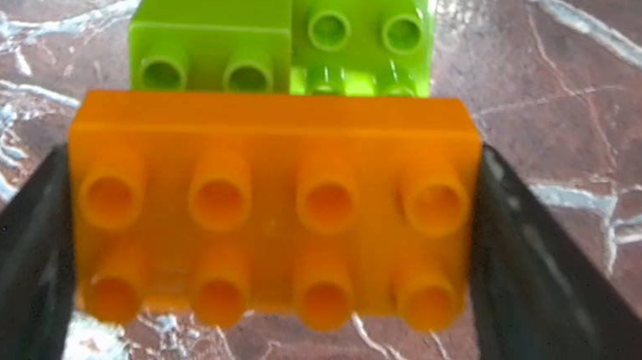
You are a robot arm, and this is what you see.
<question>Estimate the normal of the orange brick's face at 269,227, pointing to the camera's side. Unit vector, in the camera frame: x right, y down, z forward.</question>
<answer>(0.11, 0.58, -0.81)</answer>
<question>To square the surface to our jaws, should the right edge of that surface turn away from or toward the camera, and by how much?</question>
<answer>turn it toward the camera by 2 degrees</answer>
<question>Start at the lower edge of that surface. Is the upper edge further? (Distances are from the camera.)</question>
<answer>no</answer>
